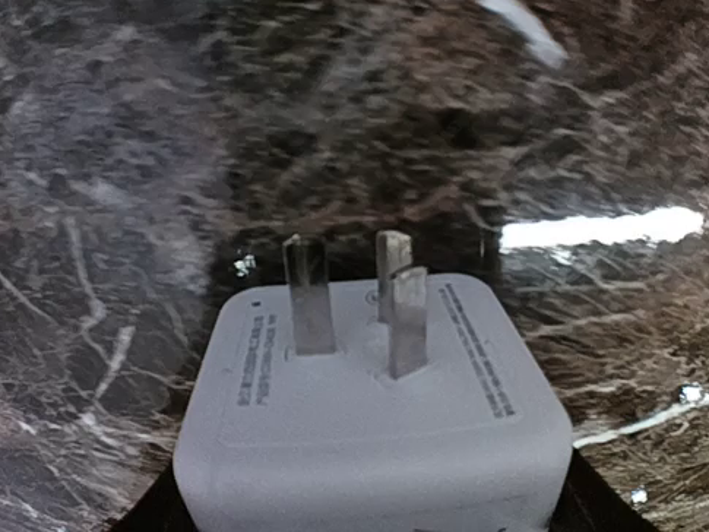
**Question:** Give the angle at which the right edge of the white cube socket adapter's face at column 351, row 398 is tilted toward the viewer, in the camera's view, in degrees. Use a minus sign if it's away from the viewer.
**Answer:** 4

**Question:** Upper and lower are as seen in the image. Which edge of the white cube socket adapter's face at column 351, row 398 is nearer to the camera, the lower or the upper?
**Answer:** the lower edge

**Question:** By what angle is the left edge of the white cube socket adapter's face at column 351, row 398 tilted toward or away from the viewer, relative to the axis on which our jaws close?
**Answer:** 0°

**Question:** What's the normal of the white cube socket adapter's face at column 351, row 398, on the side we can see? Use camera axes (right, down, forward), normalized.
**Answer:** x=-0.05, y=-0.88, z=-0.48

